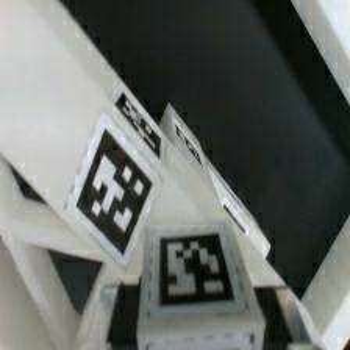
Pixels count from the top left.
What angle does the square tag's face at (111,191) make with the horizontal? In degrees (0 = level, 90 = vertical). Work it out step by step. Normal (right, down, forward): (0.07, 0.30, -0.95)
Up: (0.06, 0.30, -0.95)
Result: 1 deg
